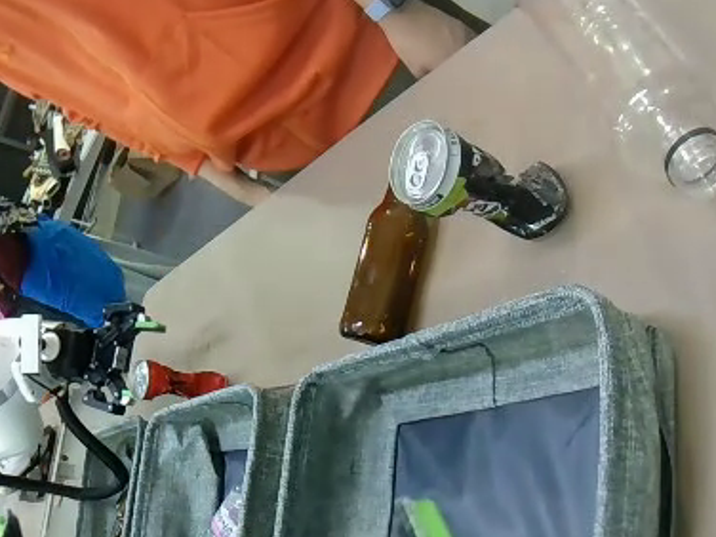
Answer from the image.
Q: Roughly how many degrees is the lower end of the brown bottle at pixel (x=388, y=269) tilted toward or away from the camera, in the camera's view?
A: Toward by 10°
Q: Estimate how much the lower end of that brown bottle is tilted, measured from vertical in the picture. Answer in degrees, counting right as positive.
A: -14
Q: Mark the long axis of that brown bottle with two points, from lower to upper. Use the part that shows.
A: (x=368, y=343) and (x=406, y=194)
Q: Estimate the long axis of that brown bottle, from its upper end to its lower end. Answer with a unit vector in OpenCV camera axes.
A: (-0.25, 0.95, -0.16)
